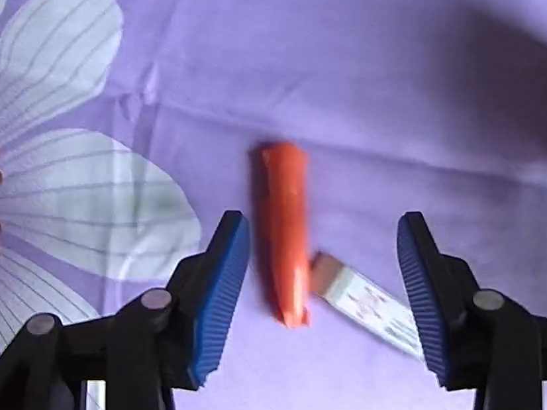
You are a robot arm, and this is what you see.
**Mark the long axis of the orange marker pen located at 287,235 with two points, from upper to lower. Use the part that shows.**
284,142 and 293,327

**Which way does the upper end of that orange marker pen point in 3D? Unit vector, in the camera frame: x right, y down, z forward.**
(-0.03, -1.00, 0.04)

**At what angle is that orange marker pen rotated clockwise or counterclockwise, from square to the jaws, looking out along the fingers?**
Counterclockwise by 3 deg.

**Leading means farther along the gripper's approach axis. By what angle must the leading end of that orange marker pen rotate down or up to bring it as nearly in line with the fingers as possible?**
Turn it down by 61 deg.

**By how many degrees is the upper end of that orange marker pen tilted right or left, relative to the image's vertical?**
Left by 3 deg.

